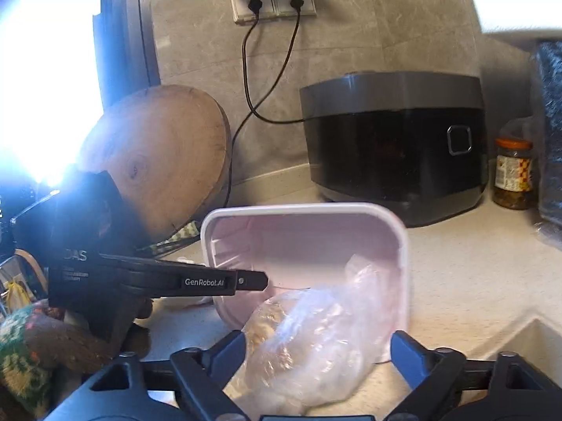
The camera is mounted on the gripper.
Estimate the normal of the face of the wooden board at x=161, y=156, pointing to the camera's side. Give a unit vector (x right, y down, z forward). x=-0.03, y=-0.03, z=-1.00
